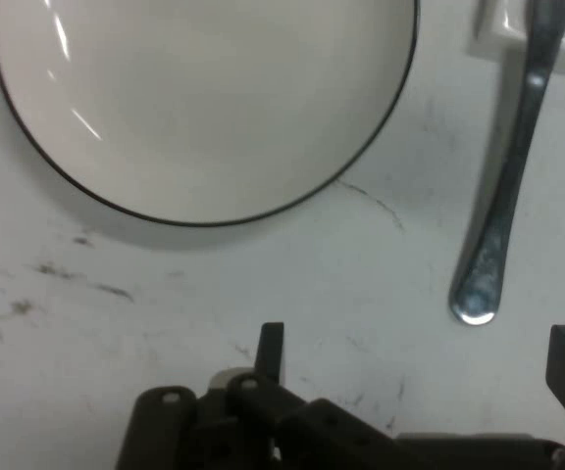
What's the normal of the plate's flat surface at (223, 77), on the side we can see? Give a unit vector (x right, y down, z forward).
(-0.06, 0.04, -1.00)
